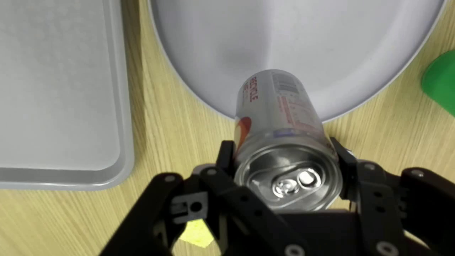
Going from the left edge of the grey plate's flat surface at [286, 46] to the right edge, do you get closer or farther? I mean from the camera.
farther

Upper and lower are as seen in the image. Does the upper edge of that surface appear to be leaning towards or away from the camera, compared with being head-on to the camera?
towards the camera

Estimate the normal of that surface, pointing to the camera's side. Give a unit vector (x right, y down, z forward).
(0.08, 0.52, -0.85)

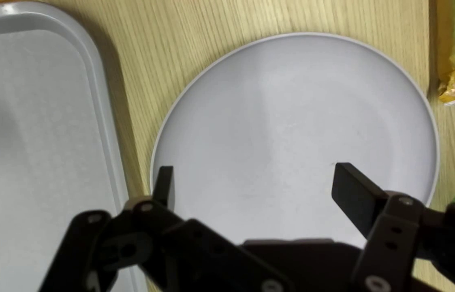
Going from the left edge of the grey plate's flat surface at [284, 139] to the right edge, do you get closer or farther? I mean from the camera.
farther

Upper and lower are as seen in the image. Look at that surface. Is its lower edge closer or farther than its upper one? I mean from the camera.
farther

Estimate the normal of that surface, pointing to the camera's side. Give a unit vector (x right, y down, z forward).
(0.09, 0.30, -0.95)

